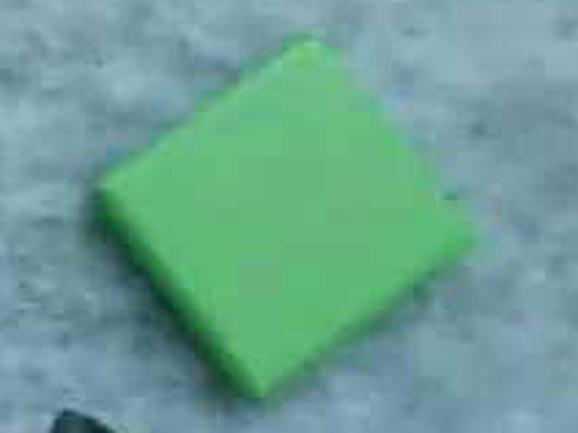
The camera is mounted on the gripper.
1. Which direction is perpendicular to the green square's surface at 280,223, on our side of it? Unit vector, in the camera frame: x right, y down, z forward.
[0.23, -0.12, -0.97]
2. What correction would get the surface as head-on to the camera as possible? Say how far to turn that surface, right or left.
turn it left by 13°
